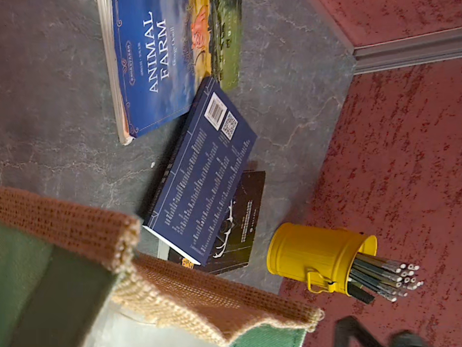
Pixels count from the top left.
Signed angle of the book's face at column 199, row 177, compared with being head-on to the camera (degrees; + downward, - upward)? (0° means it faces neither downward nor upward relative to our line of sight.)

7

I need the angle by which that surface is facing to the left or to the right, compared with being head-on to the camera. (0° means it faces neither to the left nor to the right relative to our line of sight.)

right by 55 deg

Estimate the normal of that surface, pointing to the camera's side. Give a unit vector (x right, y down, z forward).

[0.86, 0.07, -0.51]

